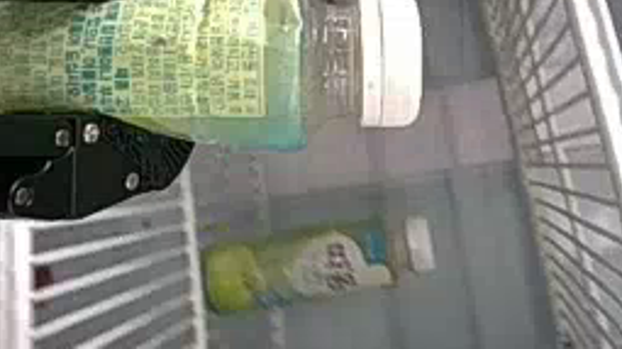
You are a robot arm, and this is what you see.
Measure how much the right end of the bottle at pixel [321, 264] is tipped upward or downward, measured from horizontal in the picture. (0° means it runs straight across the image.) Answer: 11 degrees upward.
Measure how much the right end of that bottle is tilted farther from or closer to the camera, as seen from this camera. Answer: 15 degrees closer to the camera.
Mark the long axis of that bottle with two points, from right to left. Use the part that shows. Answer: [432, 243] and [204, 286]
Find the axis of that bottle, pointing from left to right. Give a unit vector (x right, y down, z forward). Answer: x=0.95, y=-0.18, z=-0.24
